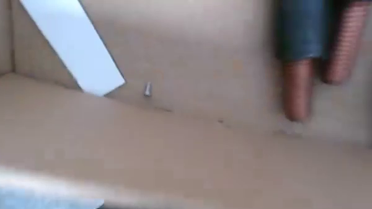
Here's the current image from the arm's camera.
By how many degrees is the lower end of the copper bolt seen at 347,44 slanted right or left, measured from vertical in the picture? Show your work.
Ends: lower 335,84; upper 359,0
Result: 16° left.

